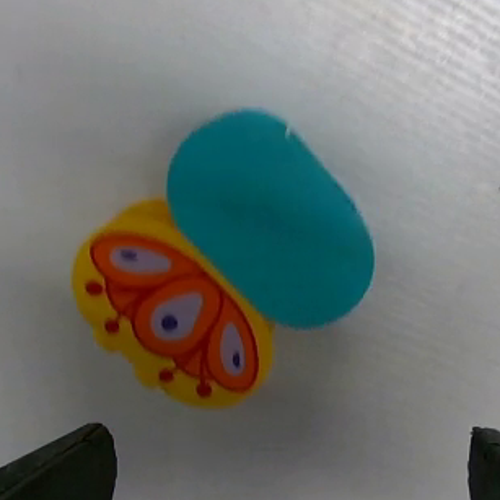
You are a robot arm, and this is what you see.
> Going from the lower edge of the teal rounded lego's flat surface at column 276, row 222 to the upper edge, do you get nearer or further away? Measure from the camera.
nearer
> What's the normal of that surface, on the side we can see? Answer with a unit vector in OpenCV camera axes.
(-0.06, 0.22, -0.97)
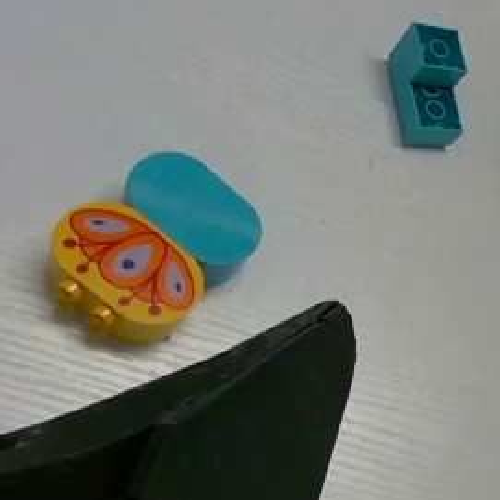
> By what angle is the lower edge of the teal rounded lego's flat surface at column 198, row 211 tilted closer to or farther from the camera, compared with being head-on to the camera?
closer by 24 degrees
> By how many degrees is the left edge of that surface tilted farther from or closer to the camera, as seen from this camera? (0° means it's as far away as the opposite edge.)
closer by 13 degrees
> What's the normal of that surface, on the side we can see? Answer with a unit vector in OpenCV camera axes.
(0.26, -0.35, -0.90)
